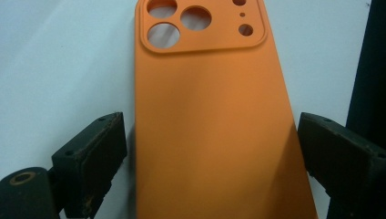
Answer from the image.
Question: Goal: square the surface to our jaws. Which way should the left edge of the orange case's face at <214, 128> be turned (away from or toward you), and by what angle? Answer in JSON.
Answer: {"turn": "none", "degrees": 0}

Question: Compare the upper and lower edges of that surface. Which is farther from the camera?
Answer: upper

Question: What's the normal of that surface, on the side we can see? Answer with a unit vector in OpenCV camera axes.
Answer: [0.00, -0.27, -0.96]

